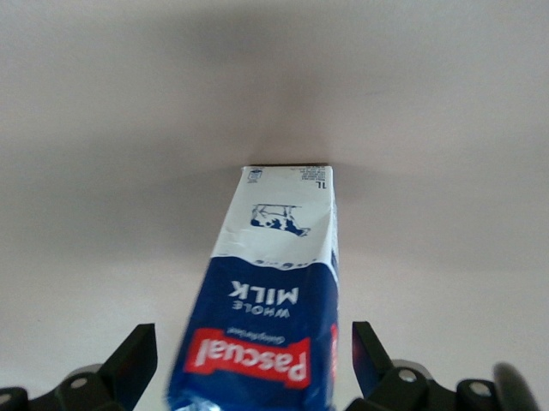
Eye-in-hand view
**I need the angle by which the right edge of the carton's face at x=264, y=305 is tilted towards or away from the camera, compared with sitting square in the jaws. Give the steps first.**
Normal (right, down, forward): x=-0.03, y=-0.79, z=-0.62
Line between the fingertips: x=1.00, y=-0.01, z=0.00
Result: 1 degree towards

